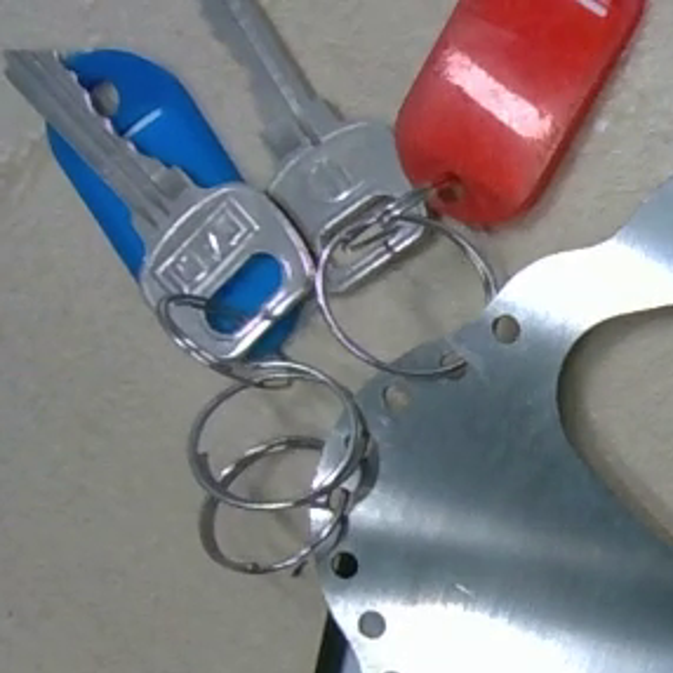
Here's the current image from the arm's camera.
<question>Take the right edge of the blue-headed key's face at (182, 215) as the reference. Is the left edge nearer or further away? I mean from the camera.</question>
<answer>Further away.</answer>
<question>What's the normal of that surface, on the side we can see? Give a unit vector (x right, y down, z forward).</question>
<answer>[-0.57, -0.04, -0.82]</answer>
